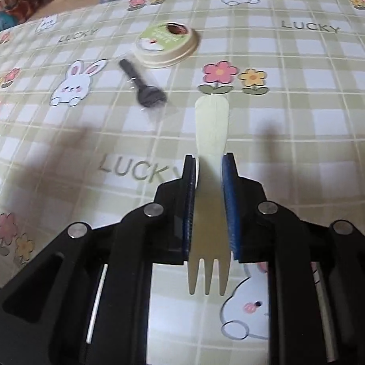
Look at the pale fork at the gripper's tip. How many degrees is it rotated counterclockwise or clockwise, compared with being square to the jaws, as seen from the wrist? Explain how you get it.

Ends: upper (212, 94); lower (205, 295)
Axis, lower to upper (right, down, forward): [0.07, -0.98, 0.18]
Fingers: [0.09, -0.55, 0.83]
Result: CW by 2°

